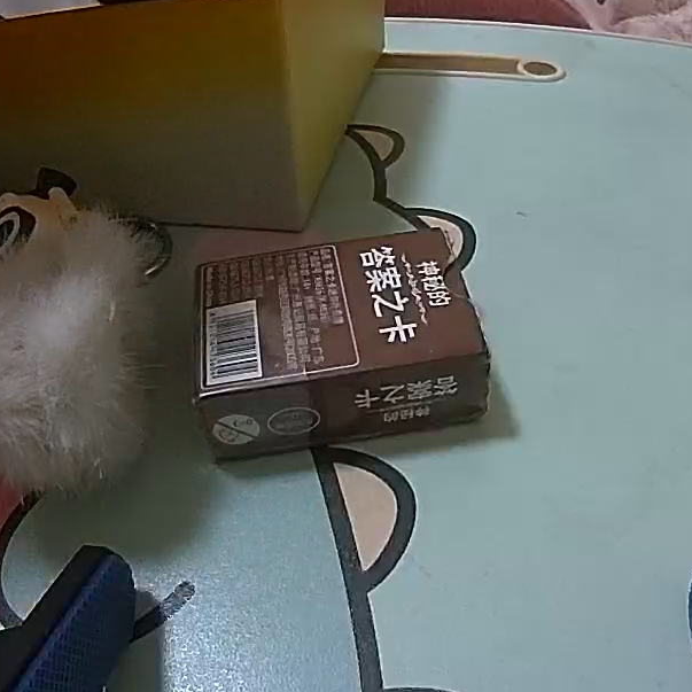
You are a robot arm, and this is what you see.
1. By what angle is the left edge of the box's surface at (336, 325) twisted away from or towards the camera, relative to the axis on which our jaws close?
1° away
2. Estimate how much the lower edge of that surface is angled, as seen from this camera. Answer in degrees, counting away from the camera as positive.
-45
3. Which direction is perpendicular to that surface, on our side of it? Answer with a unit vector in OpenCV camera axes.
[-0.08, -0.68, -0.73]
